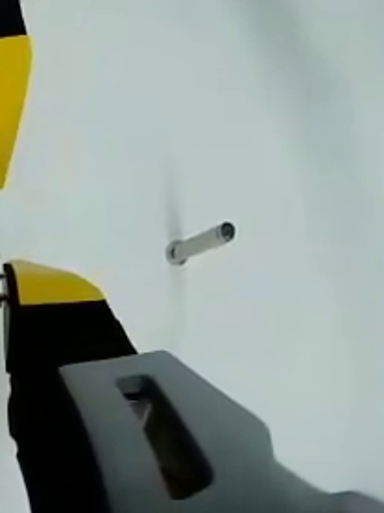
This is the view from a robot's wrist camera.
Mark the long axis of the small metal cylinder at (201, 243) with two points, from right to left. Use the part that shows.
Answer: (234, 228) and (166, 257)
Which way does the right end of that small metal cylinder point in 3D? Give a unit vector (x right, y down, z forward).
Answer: (0.54, -0.17, -0.83)
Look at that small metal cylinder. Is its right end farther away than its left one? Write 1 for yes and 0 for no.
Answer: 0
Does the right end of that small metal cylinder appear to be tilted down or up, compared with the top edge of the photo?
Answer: up
